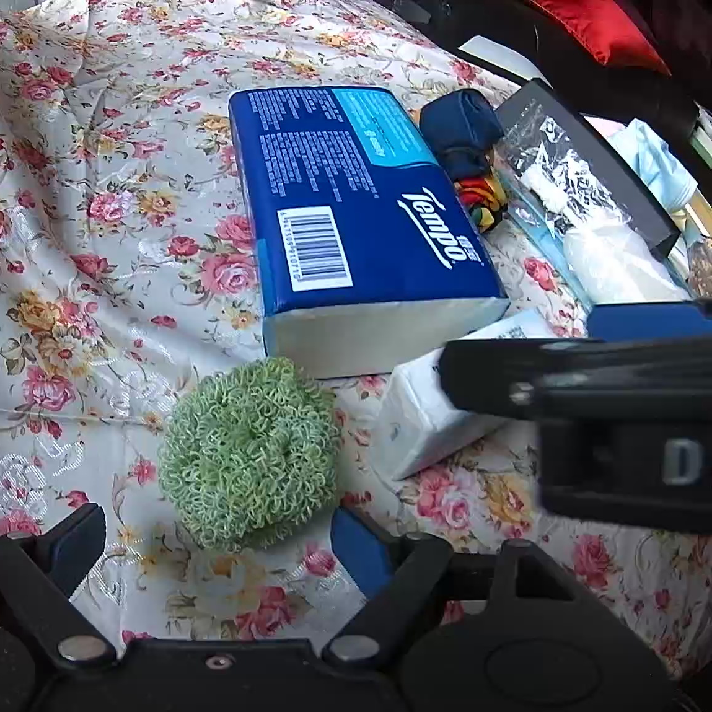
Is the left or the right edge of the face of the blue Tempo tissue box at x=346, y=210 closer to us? left
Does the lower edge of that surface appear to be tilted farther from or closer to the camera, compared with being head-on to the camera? closer
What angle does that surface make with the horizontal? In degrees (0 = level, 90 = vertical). 1 degree
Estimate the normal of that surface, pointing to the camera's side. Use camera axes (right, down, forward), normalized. [0.17, -0.48, -0.86]
